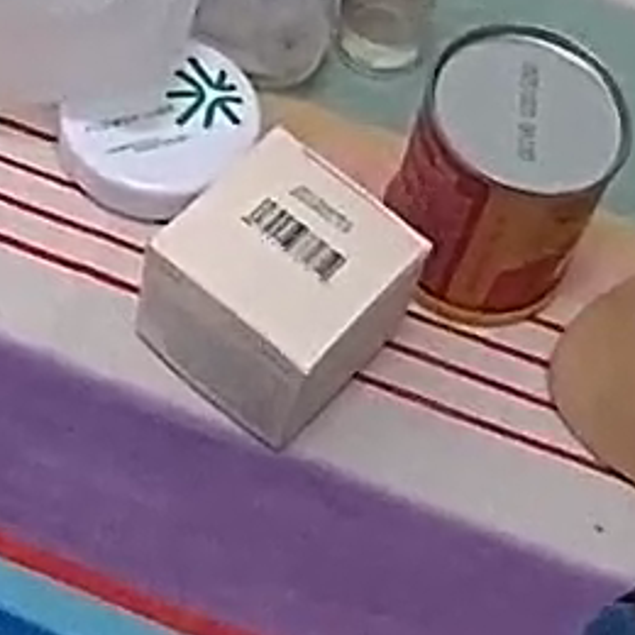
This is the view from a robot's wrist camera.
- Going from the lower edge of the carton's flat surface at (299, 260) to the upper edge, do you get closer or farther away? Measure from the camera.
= farther away
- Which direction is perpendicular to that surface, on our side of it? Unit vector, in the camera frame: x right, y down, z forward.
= x=0.15, y=-0.48, z=-0.87
